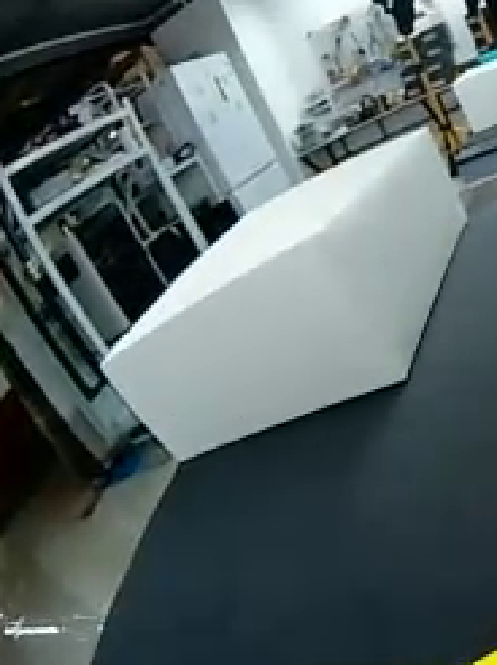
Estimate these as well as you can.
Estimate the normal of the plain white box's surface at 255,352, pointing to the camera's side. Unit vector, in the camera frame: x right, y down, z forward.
[-0.42, 0.49, -0.76]

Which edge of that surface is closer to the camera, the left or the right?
Right

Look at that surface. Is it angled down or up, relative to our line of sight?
Down

